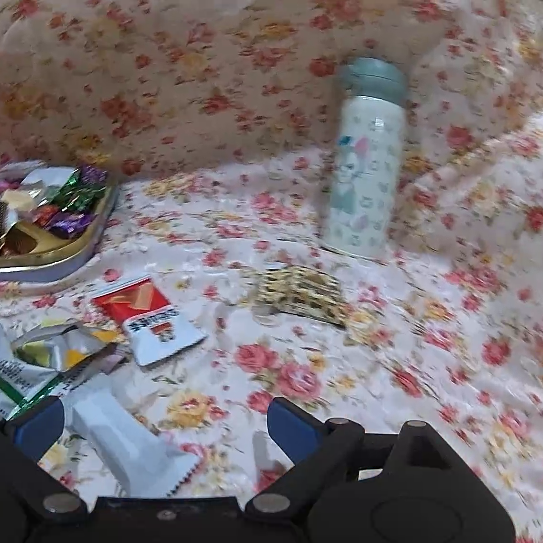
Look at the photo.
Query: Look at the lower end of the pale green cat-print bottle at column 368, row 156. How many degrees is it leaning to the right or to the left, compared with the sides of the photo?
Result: left by 9°
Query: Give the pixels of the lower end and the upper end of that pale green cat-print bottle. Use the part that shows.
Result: column 348, row 254 and column 378, row 59
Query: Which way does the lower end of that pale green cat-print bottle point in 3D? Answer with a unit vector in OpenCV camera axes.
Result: (-0.21, 0.94, 0.27)
